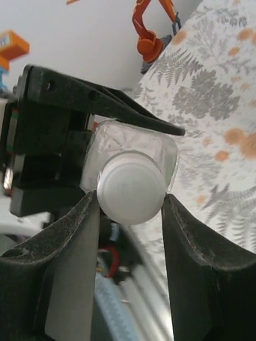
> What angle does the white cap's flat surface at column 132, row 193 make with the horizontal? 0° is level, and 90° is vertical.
55 degrees.
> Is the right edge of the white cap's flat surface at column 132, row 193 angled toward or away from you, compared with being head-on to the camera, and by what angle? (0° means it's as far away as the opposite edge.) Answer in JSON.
{"direction": "away", "degrees": 4}
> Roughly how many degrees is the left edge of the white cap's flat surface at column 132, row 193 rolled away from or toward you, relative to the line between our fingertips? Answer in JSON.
{"direction": "toward", "degrees": 5}
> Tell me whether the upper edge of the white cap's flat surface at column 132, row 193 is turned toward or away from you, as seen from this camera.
Toward.
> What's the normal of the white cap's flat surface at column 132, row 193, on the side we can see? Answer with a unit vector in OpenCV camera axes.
[0.05, 0.13, -0.99]
